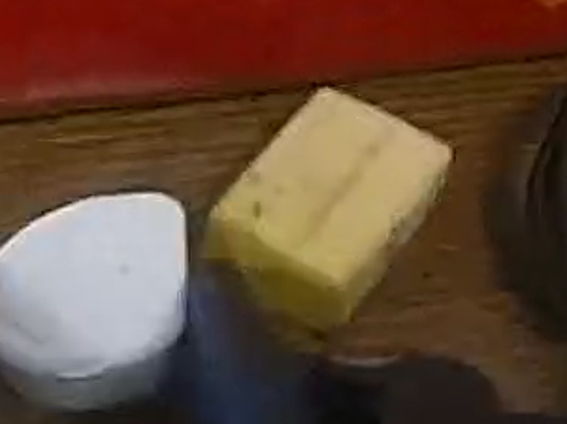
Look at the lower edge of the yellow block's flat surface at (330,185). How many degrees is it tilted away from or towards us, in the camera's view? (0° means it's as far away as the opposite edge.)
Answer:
Towards by 38°.
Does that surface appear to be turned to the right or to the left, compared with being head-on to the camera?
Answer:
Right.
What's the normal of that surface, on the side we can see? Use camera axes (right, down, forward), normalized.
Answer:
(0.19, -0.59, -0.79)
